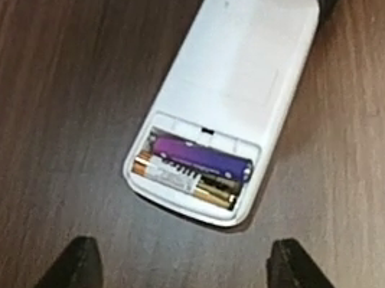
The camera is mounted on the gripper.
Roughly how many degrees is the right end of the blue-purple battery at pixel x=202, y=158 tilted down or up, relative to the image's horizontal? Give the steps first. Ends: right x=251, y=174; left x=153, y=142
Result: 18° down
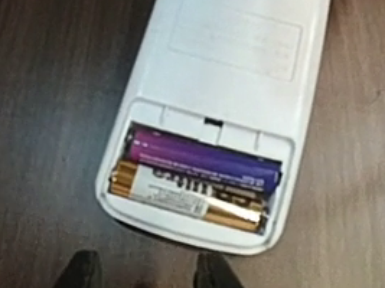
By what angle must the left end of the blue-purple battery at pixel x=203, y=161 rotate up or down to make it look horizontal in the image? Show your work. Ends: left x=127, y=141; right x=280, y=179
Result: turn it 14° down
